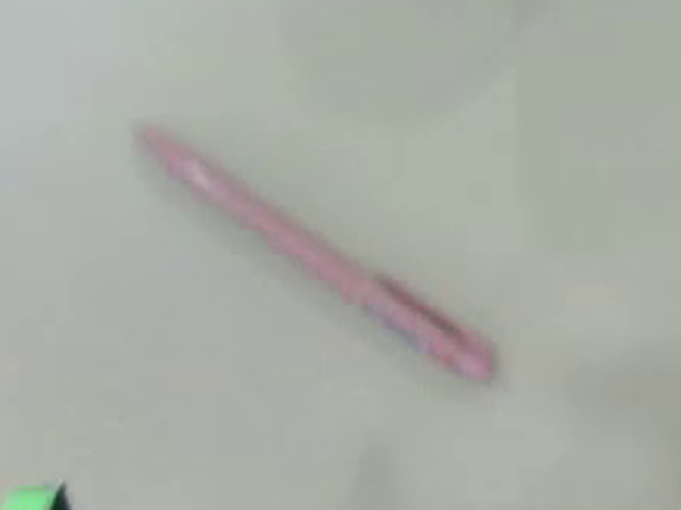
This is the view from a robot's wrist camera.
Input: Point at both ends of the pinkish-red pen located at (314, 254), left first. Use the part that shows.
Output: (135, 132) and (493, 373)
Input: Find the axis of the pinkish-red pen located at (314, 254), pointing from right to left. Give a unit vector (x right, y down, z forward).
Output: (-0.78, -0.52, 0.36)
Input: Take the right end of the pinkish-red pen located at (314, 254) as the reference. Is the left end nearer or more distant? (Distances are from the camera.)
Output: more distant
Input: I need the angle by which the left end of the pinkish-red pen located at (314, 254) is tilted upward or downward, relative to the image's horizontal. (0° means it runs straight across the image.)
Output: up by 34 degrees
